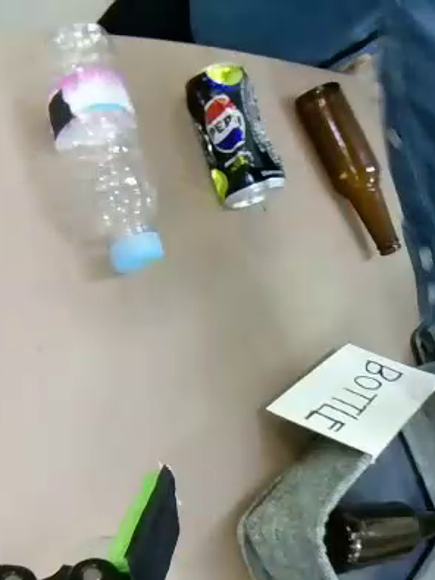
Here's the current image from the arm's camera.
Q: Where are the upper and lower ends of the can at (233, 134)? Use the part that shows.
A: (208, 66) and (257, 203)
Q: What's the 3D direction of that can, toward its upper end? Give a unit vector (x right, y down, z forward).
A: (-0.32, -0.94, 0.09)
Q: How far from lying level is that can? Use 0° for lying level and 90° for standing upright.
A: 1 degree
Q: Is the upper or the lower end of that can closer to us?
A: Lower
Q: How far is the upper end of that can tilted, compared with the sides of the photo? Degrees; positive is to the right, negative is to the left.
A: -19
